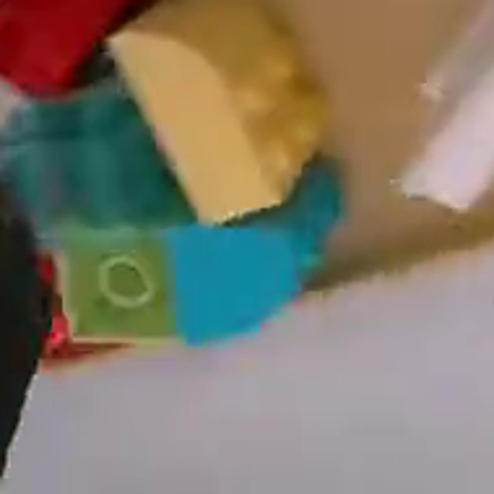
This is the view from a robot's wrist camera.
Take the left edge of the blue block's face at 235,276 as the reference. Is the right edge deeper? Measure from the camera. No
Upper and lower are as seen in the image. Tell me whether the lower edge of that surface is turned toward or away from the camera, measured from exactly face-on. Away
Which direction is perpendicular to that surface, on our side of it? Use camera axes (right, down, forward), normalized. (-0.34, 0.48, -0.81)
